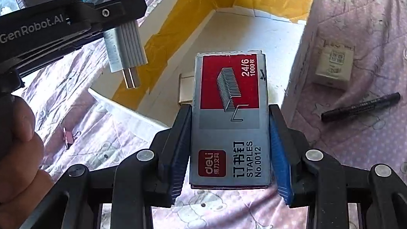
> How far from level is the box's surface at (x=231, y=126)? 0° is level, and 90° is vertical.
17°.
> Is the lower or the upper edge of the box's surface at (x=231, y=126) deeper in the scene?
Upper.
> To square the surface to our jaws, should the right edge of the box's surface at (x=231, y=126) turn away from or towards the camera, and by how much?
Turn it away from the camera by 3°.
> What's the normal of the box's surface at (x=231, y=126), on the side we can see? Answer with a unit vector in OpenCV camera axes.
(-0.15, -0.22, -0.96)
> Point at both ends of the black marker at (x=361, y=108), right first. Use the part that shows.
(x=400, y=96) and (x=320, y=118)
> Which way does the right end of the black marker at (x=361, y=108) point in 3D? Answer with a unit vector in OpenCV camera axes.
(0.98, -0.11, -0.16)
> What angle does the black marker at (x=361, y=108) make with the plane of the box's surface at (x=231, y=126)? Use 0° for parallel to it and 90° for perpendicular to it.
2°.
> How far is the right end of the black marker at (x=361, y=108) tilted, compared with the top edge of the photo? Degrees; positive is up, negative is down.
15
